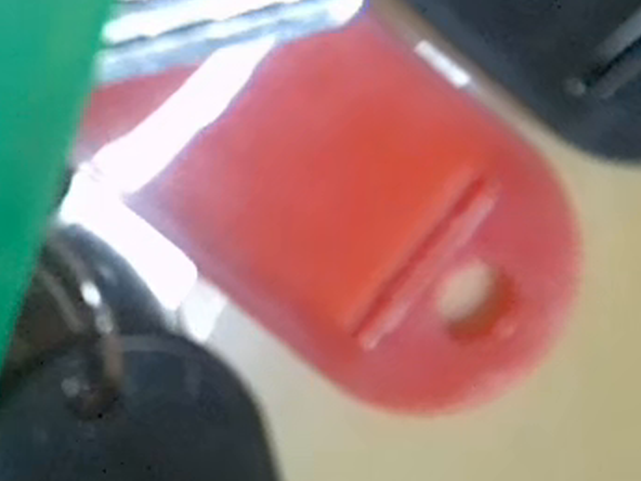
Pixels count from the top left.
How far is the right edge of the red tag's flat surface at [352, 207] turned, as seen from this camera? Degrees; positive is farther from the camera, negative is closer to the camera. 27
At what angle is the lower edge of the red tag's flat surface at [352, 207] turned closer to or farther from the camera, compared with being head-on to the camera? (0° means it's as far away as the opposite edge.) 24° farther from the camera
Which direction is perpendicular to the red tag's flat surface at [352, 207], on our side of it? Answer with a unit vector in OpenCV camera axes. [0.40, 0.39, -0.83]
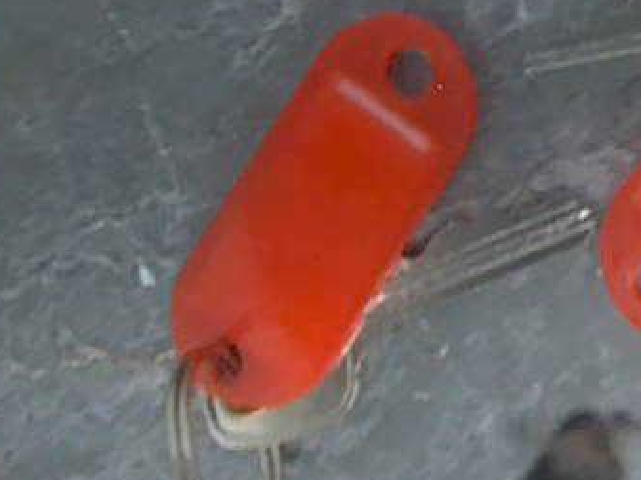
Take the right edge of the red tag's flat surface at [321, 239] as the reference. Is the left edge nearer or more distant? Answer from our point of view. more distant
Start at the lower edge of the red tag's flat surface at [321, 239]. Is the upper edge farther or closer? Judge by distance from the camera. closer
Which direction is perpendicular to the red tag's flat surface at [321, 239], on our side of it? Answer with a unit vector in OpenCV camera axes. [-0.35, 0.22, -0.91]
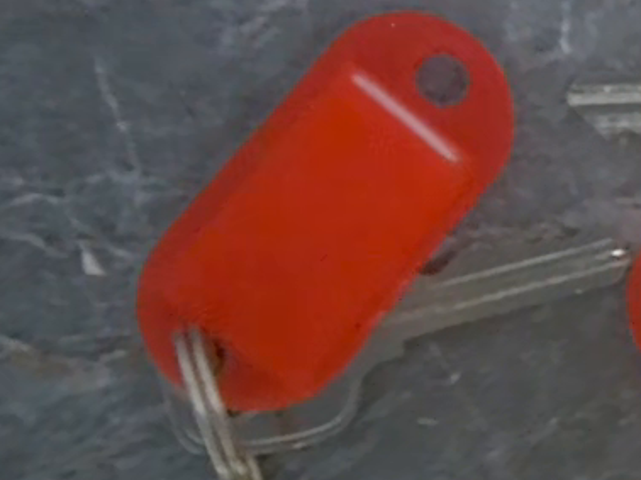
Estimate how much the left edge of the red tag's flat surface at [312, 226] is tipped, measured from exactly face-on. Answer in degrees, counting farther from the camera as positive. 6
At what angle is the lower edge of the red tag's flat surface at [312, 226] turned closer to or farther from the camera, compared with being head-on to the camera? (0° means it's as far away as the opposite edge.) 6° closer to the camera
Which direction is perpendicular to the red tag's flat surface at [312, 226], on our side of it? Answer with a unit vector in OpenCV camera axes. [-0.11, -0.10, -0.99]
